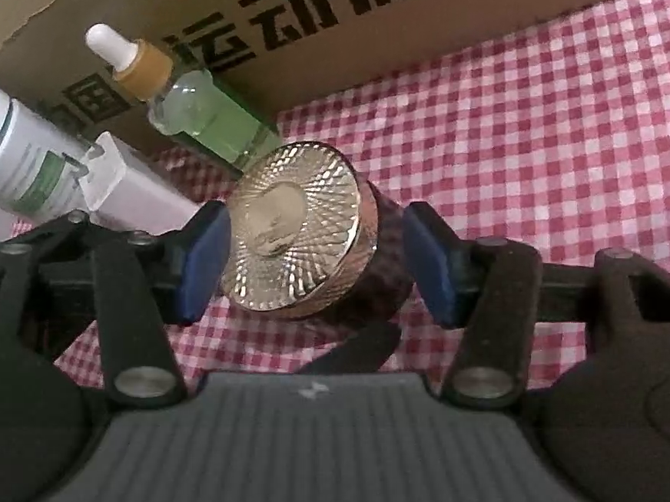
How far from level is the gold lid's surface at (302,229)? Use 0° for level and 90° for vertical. 6 deg
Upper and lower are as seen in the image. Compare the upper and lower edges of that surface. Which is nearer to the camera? Lower
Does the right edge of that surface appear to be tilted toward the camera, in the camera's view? Yes
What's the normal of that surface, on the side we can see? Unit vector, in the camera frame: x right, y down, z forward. x=-0.50, y=-0.26, z=-0.83
